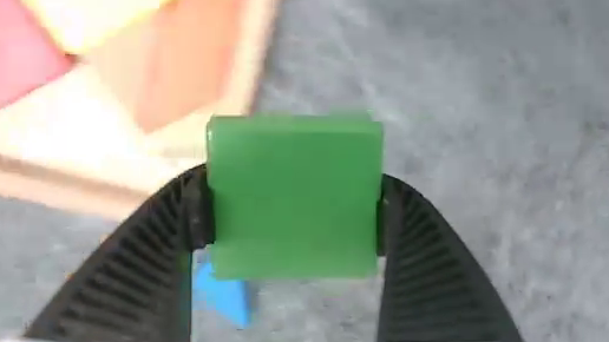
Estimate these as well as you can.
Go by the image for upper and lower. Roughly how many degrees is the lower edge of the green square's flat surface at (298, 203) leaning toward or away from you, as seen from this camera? away by 26 degrees
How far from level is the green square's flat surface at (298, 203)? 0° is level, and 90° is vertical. 7 degrees
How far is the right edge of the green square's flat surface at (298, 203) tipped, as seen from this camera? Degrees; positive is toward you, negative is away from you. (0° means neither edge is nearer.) 2
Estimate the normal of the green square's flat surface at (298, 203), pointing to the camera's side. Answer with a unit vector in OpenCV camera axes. x=-0.02, y=0.38, z=-0.92
